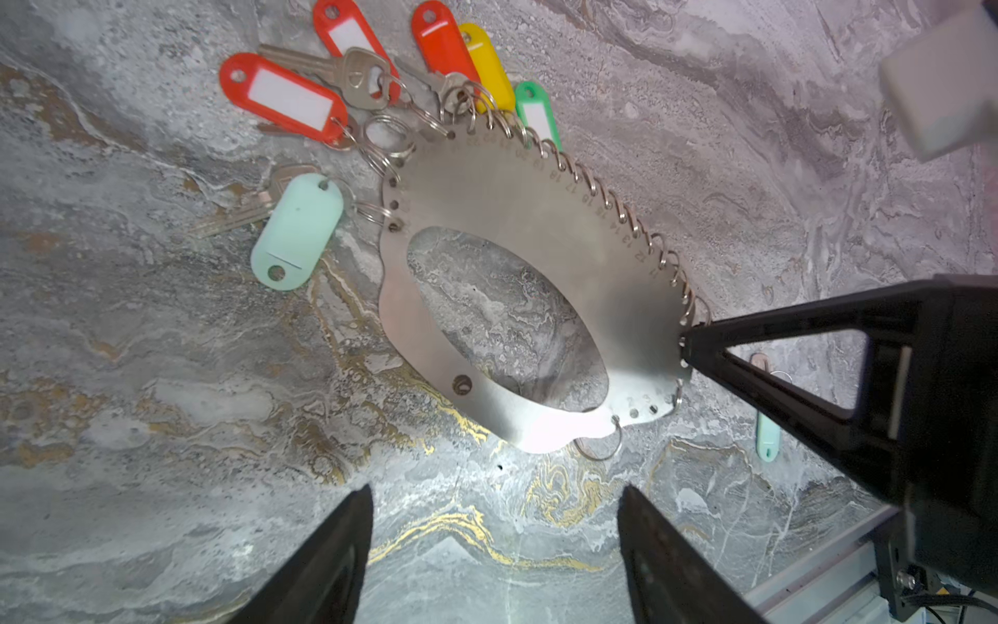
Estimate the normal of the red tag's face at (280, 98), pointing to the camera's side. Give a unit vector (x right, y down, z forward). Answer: [0.37, -0.03, -0.93]
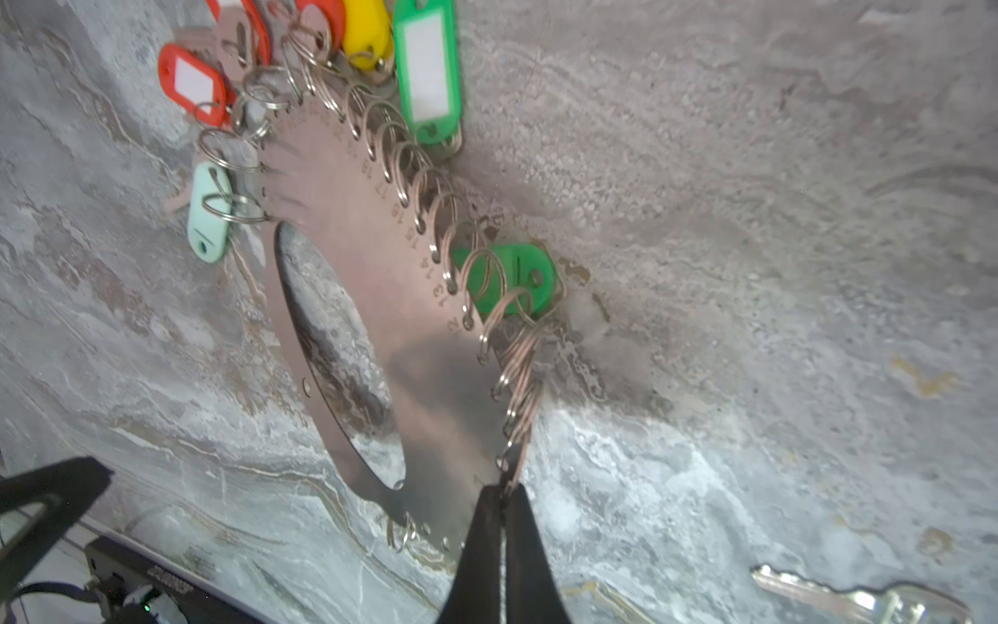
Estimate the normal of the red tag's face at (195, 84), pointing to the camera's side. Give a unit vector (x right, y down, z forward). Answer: [-0.36, 0.23, -0.90]
